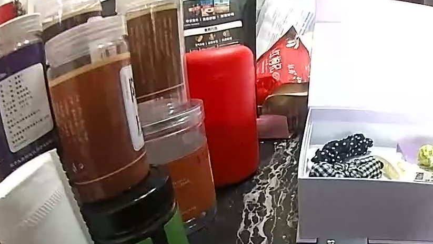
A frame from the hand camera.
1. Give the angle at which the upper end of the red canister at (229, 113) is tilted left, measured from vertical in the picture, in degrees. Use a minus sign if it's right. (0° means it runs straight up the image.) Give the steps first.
Ends: upper (221, 45); lower (239, 182)
Result: 8
